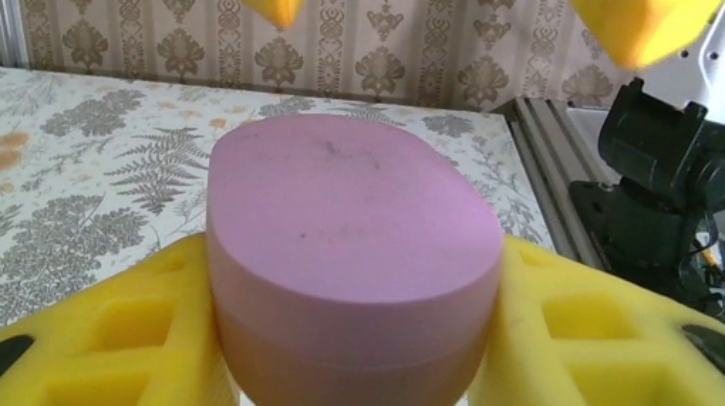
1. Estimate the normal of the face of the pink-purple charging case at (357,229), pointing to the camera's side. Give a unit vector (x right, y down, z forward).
(0.09, -0.83, -0.55)
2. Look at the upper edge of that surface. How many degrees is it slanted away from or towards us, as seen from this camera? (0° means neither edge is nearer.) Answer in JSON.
{"direction": "away", "degrees": 54}
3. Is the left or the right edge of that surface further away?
the right edge
